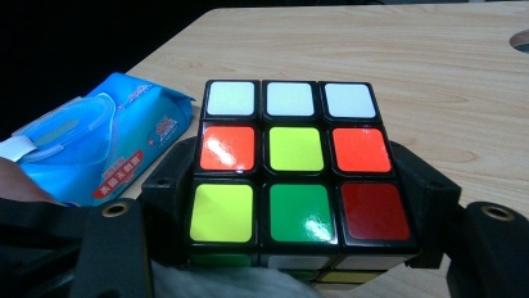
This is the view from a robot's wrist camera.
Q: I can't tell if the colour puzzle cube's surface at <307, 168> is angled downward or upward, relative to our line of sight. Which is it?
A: Up.
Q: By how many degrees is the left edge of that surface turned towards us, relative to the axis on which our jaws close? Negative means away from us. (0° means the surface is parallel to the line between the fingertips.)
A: -2
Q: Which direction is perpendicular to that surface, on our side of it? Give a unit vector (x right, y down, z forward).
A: x=0.00, y=-0.53, z=-0.85
